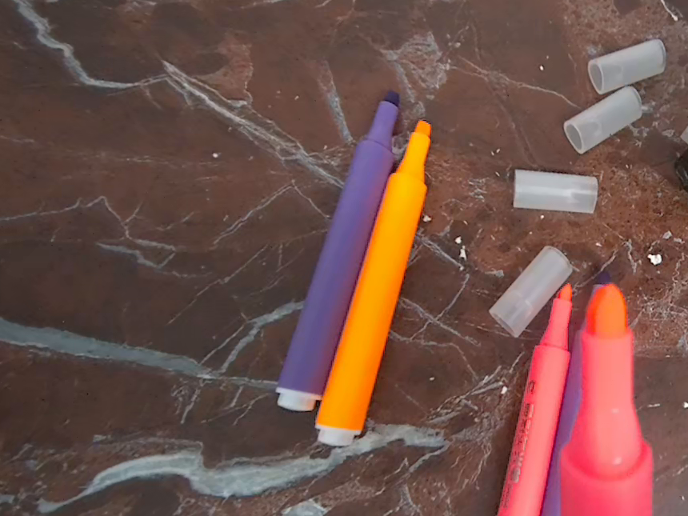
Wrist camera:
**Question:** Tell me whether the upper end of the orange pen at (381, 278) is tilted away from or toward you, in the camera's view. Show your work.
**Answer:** Ends: upper (425, 122); lower (333, 445)
Axis, lower to upper (right, down, forward): x=0.28, y=-0.94, z=0.21
Result: Away.

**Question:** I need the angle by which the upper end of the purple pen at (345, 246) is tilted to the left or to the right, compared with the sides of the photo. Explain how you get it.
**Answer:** Ends: upper (394, 92); lower (293, 410)
Result: Right by 18°.

